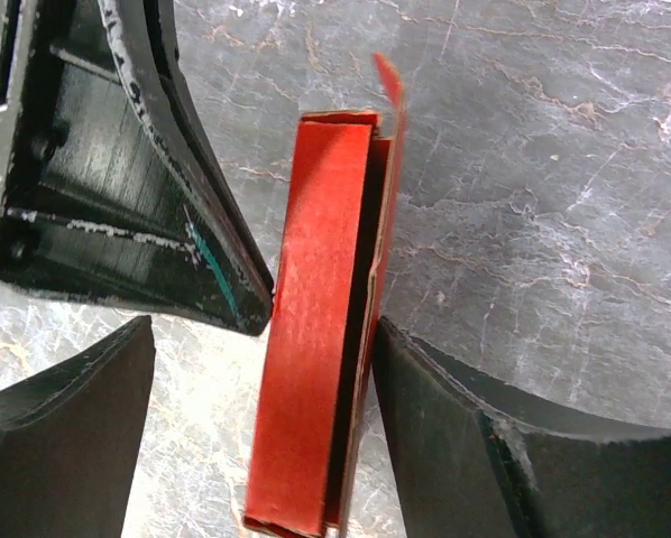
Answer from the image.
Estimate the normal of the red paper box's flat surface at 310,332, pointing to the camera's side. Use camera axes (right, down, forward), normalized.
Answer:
[-0.19, -0.16, -0.97]
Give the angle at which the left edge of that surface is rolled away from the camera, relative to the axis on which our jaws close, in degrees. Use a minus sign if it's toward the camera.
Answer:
19
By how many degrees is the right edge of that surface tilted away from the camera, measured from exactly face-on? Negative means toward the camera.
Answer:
-14
